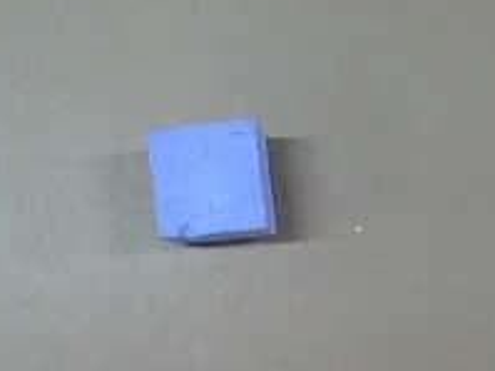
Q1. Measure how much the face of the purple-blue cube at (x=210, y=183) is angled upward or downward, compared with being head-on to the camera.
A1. up by 6°

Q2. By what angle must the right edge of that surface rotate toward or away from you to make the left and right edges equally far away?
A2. turn it away from me by 9°

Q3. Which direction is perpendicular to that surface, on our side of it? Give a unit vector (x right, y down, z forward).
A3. x=-0.13, y=-0.10, z=-0.99

